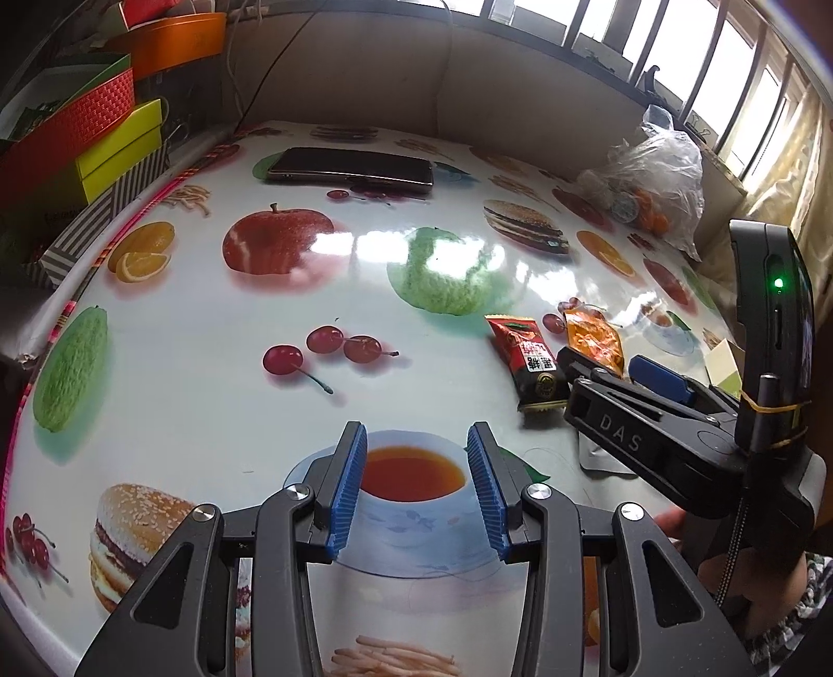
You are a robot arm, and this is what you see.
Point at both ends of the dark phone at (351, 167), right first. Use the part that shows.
(433, 180) and (268, 162)
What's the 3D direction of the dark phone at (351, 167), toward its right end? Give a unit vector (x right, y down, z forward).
x=0.98, y=0.15, z=0.11
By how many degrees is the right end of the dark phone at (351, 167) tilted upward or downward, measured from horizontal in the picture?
down by 6 degrees
